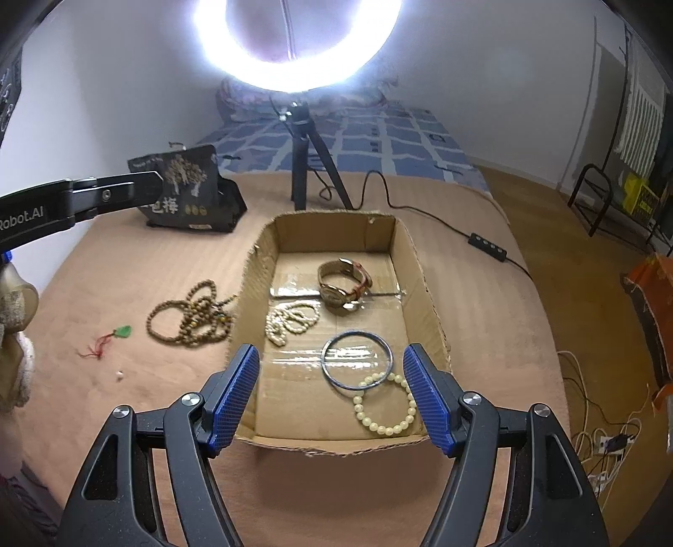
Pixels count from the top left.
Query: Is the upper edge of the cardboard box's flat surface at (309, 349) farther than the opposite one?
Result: Yes.
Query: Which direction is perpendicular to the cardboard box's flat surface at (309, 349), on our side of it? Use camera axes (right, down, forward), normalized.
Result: x=0.01, y=-0.67, z=-0.74
